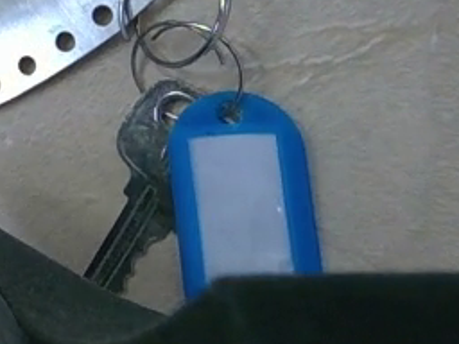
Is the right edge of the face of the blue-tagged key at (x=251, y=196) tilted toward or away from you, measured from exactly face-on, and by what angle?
6 degrees toward.
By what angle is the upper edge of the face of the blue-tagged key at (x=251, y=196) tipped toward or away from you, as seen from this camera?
9 degrees toward.
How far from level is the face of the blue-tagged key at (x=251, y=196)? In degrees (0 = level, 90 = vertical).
7 degrees.
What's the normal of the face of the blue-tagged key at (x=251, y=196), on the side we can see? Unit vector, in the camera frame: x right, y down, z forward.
(-0.13, 0.13, -0.98)
